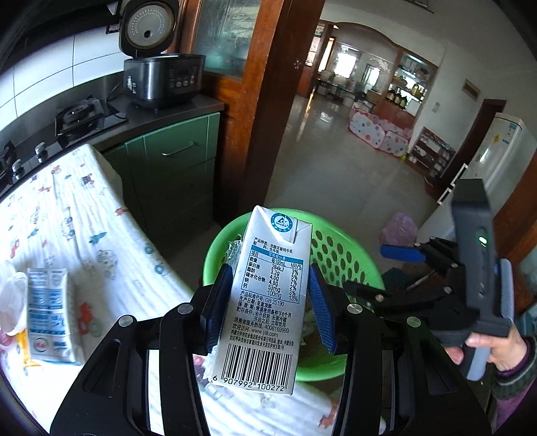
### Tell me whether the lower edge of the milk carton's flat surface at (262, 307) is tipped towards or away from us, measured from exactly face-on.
towards us

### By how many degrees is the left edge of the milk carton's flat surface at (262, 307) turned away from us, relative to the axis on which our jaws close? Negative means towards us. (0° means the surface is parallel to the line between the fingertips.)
-18

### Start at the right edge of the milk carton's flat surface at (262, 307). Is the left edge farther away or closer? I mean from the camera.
closer

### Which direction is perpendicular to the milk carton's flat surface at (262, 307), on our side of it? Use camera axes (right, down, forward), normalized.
(0.31, -0.56, -0.77)

